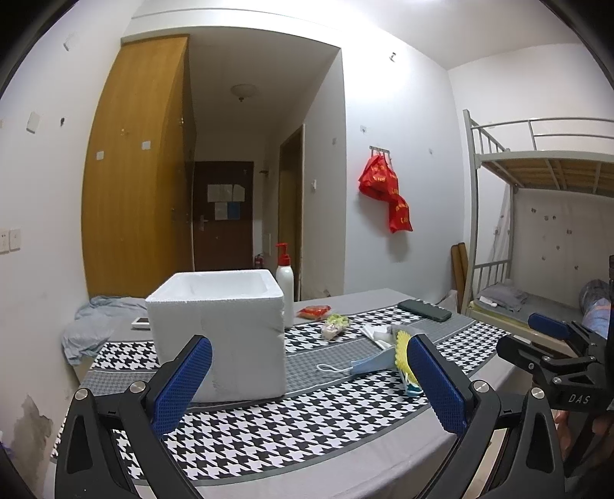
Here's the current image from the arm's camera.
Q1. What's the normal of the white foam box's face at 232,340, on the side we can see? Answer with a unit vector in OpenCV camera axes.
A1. x=0.28, y=0.11, z=-0.95

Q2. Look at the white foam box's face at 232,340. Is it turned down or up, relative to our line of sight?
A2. down

